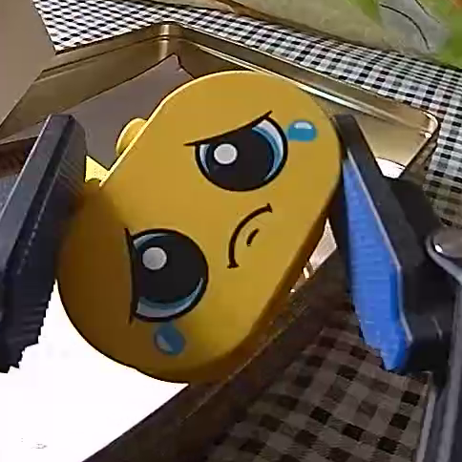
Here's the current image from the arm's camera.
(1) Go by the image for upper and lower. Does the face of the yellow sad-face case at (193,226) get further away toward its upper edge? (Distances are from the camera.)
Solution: yes
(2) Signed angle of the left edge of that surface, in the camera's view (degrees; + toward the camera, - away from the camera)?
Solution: -4
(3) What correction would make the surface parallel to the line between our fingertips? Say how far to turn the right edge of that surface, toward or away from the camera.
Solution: turn it 4 degrees away from the camera
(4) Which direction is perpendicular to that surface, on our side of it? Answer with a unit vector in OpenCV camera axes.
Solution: [-0.02, -0.26, -0.96]
